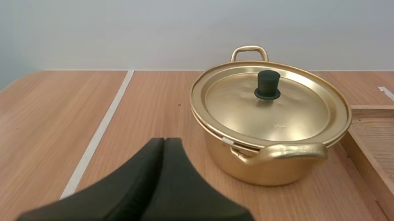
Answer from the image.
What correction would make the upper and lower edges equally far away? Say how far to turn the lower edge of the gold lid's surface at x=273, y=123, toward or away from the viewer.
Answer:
turn it away from the viewer by 51 degrees
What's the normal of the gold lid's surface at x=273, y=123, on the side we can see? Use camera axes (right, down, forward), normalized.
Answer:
[-0.01, -0.79, -0.61]
